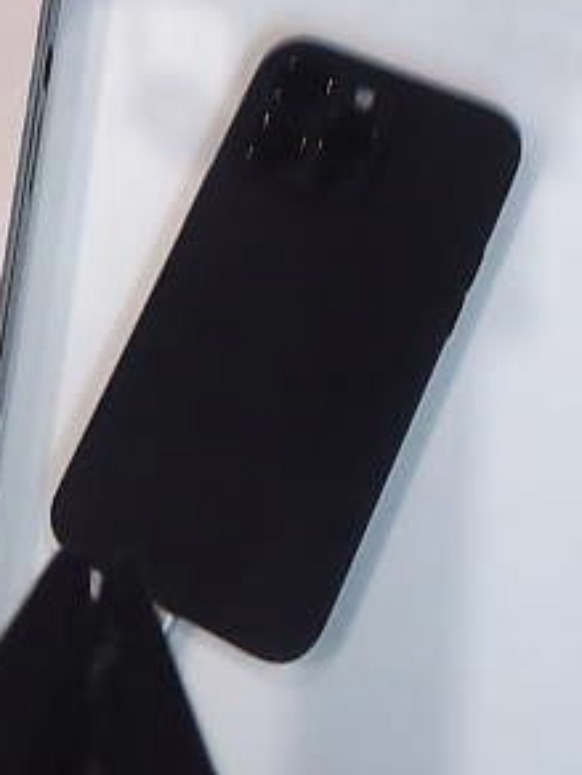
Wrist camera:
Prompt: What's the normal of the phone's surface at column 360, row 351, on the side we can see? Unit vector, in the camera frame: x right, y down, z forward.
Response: x=-0.11, y=-0.06, z=-0.99

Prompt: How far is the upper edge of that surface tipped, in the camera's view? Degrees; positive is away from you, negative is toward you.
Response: 5

